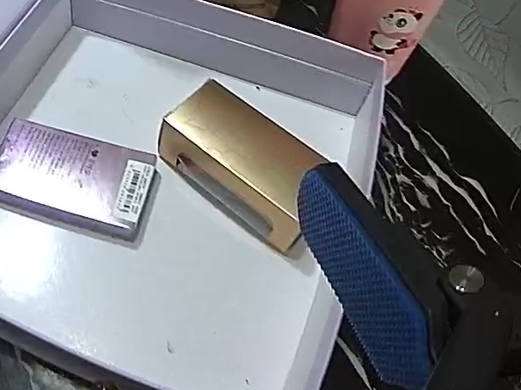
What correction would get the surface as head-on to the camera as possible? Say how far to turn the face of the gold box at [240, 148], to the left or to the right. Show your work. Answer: Normal (right, down, forward): [0.23, -0.46, -0.86]
Result: Turn it to the left by 13 degrees
